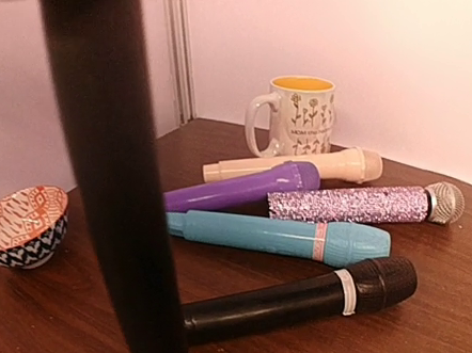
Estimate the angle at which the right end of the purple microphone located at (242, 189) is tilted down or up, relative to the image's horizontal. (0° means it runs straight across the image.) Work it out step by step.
Ends: right (318, 172); left (165, 208)
Result: up by 13°

